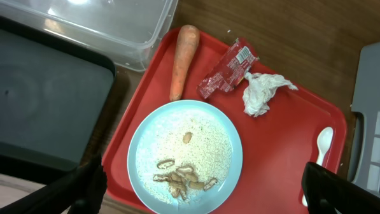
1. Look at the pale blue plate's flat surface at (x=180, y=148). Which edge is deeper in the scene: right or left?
right
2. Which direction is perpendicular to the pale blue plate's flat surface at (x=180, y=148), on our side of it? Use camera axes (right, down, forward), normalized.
(0.19, -0.07, -0.98)
